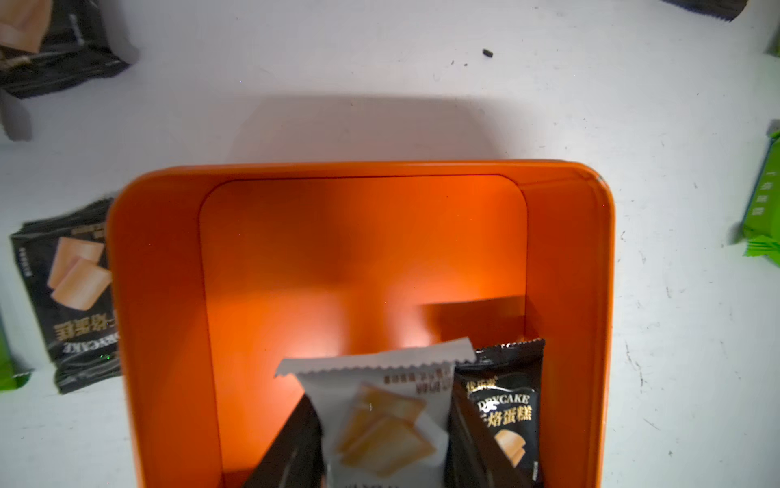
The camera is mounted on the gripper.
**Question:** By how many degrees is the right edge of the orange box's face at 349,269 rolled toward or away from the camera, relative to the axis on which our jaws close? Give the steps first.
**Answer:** Normal (right, down, forward): [0.12, 0.13, -0.98]
Line between the fingertips: [1.00, 0.00, 0.01]
Result: away by 6°

